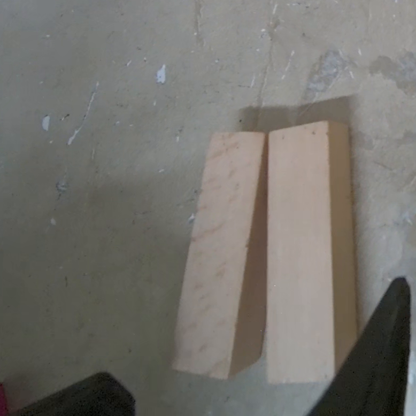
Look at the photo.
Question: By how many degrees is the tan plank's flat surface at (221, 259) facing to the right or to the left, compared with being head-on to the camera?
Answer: left by 46°

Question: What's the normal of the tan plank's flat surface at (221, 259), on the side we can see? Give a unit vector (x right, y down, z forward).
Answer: x=-0.74, y=-0.01, z=-0.68

